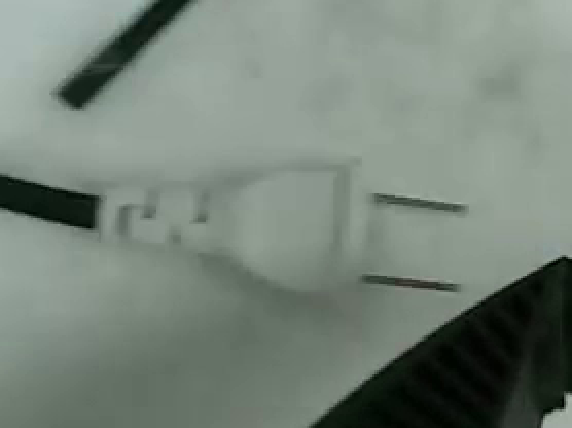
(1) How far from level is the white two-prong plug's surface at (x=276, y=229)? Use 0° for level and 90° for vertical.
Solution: 5 degrees.
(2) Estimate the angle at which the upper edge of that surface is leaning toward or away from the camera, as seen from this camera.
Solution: Away from the camera by 8 degrees.
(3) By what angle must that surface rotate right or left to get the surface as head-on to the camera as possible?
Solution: Turn it right by 7 degrees.
